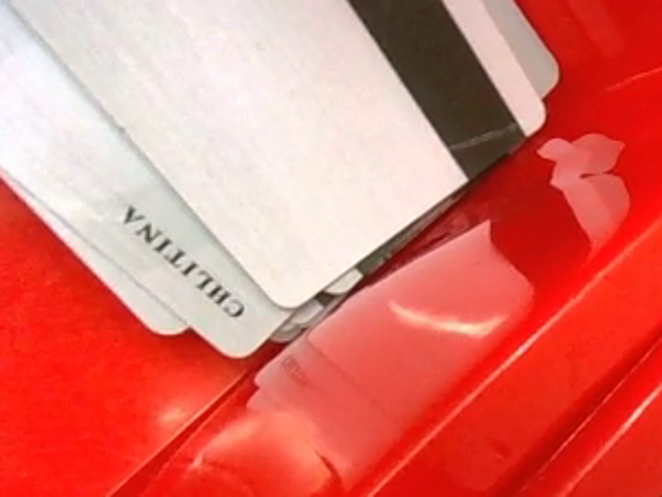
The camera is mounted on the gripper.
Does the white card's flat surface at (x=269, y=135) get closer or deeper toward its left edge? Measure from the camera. closer
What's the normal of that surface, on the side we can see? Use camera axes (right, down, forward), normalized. x=0.20, y=-0.05, z=-0.98
